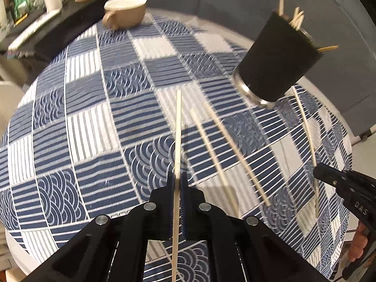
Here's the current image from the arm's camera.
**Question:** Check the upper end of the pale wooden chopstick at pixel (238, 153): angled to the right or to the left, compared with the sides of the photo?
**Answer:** left

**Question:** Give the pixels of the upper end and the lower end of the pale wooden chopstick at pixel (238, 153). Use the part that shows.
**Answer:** (203, 103) and (269, 206)

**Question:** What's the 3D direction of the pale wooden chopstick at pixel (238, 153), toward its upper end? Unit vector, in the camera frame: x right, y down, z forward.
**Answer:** [-0.53, -0.83, 0.18]

